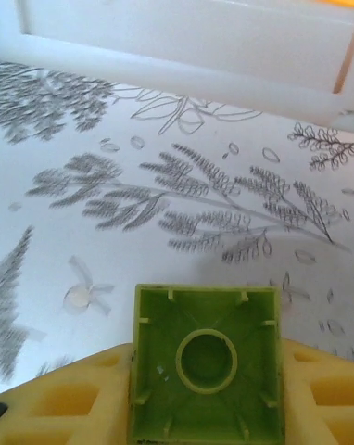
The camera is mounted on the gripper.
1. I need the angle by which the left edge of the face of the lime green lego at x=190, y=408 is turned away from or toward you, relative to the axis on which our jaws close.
away from me by 5 deg
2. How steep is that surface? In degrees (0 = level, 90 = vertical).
4 deg
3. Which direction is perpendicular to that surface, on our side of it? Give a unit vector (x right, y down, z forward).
[-0.15, -0.30, -0.94]
